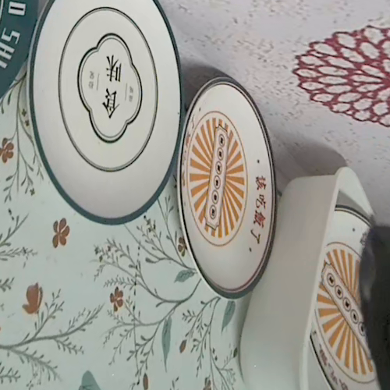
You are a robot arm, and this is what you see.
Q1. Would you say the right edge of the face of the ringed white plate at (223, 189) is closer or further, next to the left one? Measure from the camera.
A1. Further

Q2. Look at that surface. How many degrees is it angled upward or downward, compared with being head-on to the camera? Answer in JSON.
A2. {"direction": "down", "degrees": 2}

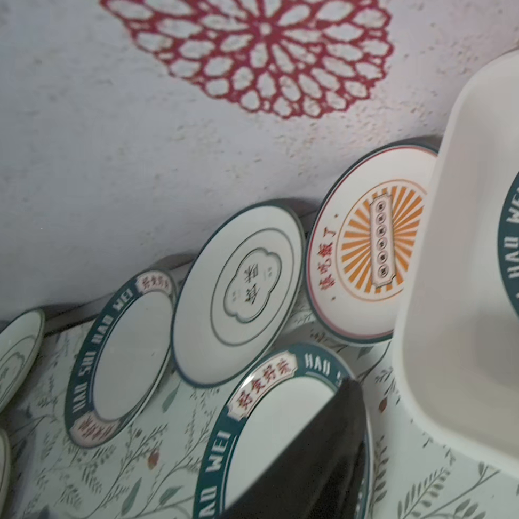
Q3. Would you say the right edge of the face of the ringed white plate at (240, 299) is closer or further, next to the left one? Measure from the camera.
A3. Closer

